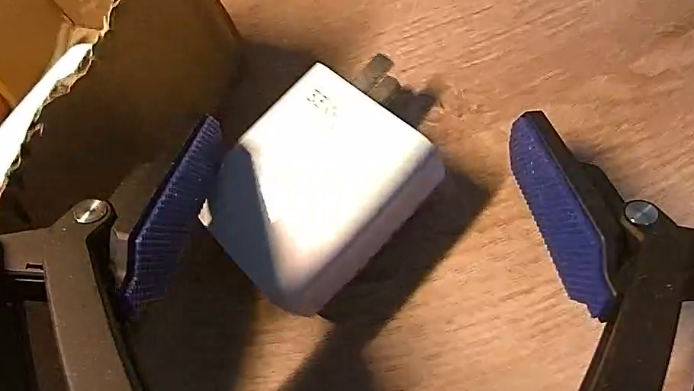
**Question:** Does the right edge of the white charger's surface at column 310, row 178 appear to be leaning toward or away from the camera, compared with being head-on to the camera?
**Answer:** toward the camera

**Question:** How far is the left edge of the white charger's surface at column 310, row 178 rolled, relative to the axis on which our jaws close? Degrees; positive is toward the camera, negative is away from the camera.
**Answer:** -13

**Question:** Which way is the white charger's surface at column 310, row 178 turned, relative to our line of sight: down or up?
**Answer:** up

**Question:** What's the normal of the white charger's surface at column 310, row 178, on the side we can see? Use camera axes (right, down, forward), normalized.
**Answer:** (-0.25, -0.29, -0.92)

